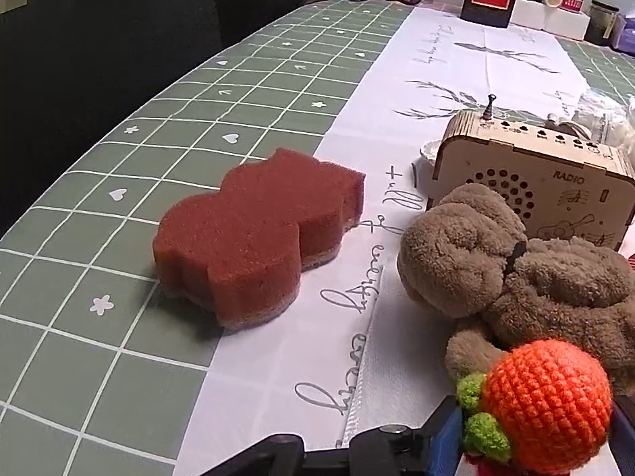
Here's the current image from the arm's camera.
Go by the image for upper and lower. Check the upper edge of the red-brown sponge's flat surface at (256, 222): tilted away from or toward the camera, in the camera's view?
Away from the camera.
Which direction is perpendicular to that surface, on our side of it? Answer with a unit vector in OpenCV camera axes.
[0.03, -0.81, -0.58]
